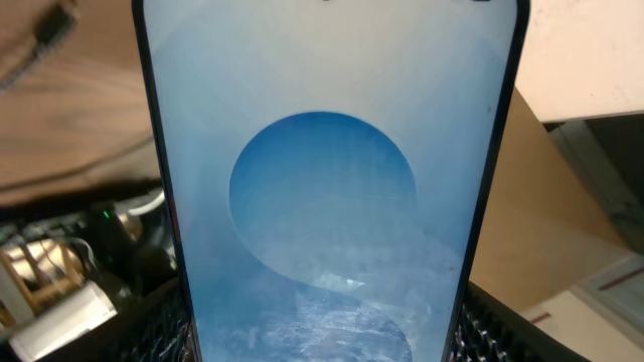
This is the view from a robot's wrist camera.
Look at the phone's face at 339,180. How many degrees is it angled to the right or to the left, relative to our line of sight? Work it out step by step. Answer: Normal (right, down, forward): [-0.05, 0.35, -0.94]
Result: 0 degrees
